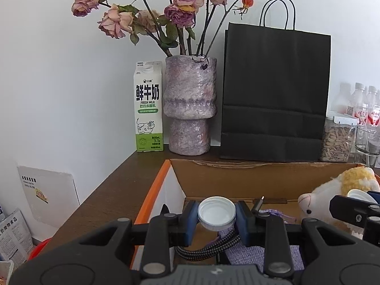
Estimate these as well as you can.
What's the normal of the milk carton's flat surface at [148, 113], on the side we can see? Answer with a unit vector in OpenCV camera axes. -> x=0.09, y=0.27, z=-0.96
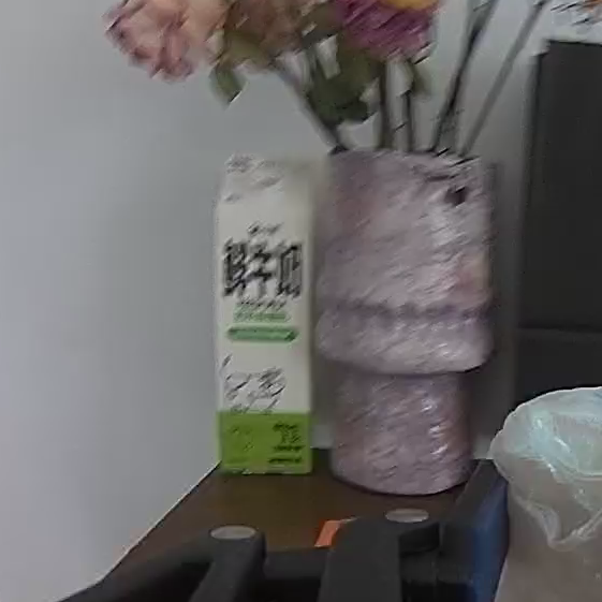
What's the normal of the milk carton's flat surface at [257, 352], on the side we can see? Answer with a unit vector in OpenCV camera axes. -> x=-0.05, y=0.13, z=-0.99
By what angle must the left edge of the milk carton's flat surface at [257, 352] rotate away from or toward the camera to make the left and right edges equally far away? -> turn it toward the camera by 6 degrees
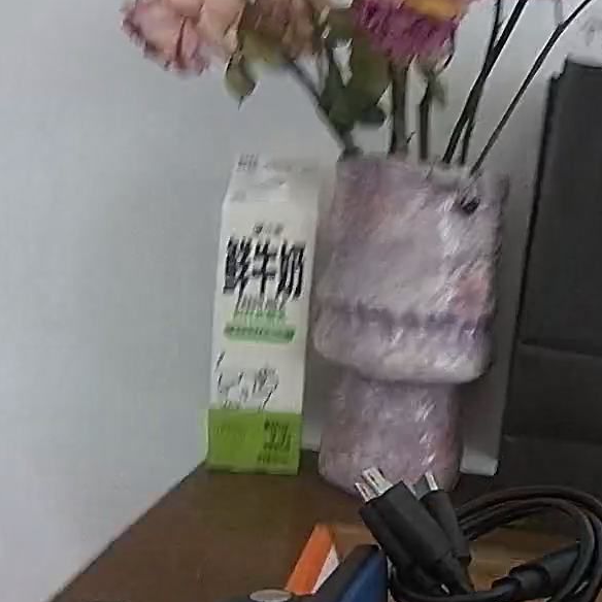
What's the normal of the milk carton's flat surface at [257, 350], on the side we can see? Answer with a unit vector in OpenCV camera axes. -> x=-0.04, y=0.13, z=-0.99
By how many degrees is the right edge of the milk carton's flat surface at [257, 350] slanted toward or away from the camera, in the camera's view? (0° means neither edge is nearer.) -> toward the camera by 6 degrees
